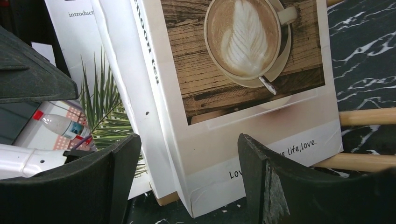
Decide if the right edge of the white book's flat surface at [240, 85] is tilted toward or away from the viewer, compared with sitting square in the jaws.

Away.

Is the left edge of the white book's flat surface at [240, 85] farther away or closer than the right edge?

Closer.

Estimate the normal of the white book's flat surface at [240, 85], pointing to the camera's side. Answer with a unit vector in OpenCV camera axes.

[0.25, 0.06, -0.97]

